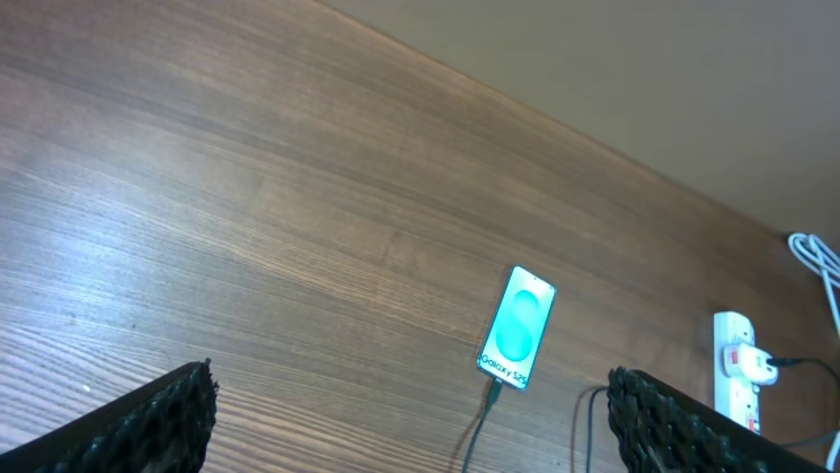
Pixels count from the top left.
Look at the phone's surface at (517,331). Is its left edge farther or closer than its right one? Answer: Closer
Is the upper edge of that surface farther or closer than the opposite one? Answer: Farther
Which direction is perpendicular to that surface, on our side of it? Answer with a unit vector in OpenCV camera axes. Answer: x=0.34, y=-0.32, z=-0.89
